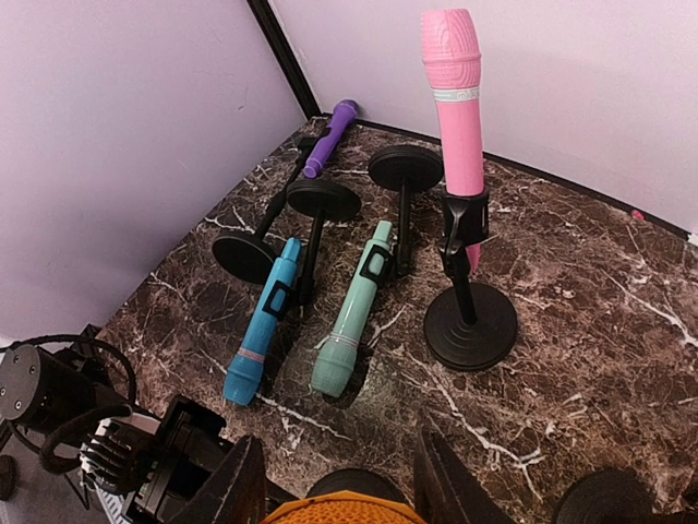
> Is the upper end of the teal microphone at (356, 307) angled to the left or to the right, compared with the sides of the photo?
Right.
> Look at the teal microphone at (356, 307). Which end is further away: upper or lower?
Upper.
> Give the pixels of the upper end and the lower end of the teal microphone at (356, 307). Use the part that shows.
(390, 222) and (321, 392)
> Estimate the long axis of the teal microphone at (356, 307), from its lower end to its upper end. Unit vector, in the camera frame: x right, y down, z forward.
[0.37, -0.85, 0.37]
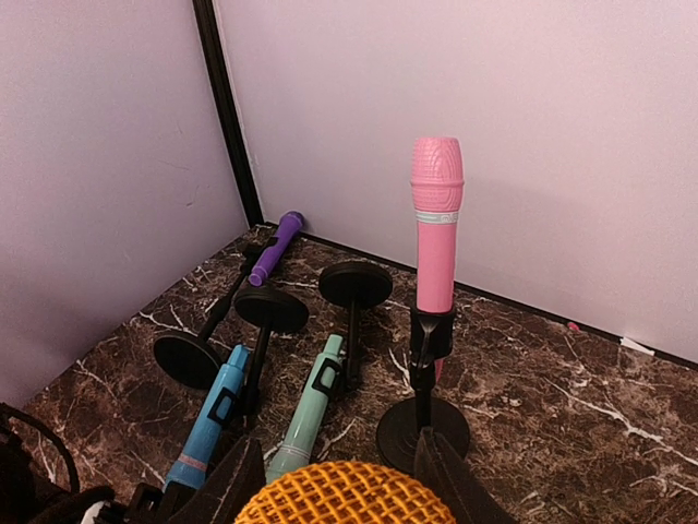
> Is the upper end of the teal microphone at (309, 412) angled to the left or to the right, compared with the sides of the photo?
Right.
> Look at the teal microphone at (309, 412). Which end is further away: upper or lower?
Upper.
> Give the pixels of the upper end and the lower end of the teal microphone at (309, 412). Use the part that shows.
(338, 335) and (279, 487)
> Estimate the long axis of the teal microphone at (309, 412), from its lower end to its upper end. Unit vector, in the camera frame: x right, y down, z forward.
[0.29, -0.69, 0.66]
